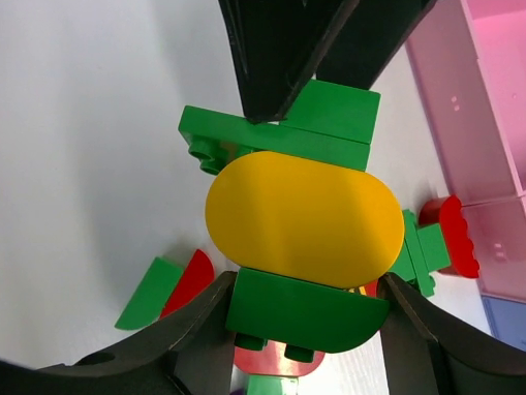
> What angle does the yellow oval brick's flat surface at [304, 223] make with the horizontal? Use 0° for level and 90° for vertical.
13 degrees
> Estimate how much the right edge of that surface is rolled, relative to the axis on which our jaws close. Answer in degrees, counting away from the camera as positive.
1
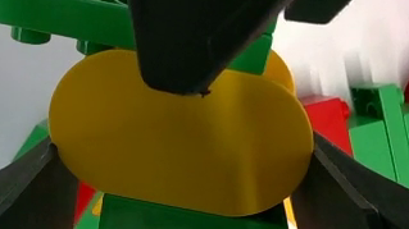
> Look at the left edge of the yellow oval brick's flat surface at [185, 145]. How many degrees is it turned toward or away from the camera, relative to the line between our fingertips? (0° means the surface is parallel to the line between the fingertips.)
3 degrees away
